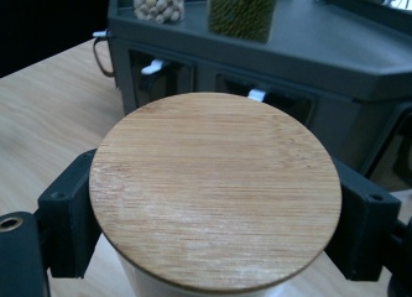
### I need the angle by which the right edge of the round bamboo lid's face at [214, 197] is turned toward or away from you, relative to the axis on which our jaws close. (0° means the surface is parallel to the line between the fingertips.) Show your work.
Normal (right, down, forward): [0.08, -0.68, -0.73]
Line between the fingertips: [0.99, 0.01, 0.11]
Result: 0 deg

